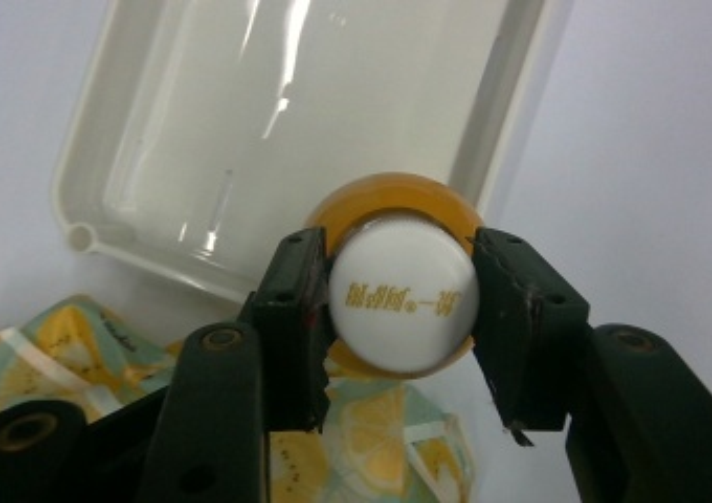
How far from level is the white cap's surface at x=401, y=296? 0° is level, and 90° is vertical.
3 degrees

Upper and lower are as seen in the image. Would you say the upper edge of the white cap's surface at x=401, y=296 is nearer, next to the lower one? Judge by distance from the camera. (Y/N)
Y

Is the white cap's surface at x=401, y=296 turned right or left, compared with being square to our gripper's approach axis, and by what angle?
left by 2 degrees

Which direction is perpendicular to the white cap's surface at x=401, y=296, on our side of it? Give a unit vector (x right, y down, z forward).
(-0.04, 0.07, -1.00)

